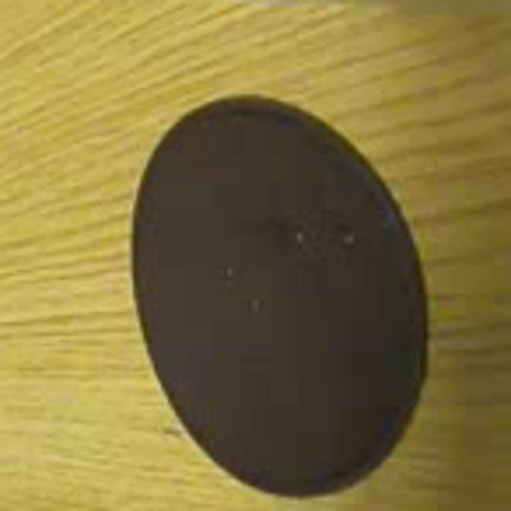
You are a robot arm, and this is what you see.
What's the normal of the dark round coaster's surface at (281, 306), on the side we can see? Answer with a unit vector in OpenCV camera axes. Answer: x=-0.68, y=0.09, z=-0.73
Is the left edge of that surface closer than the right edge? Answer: nope
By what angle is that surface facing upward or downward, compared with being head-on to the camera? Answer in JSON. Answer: {"direction": "down", "degrees": 8}
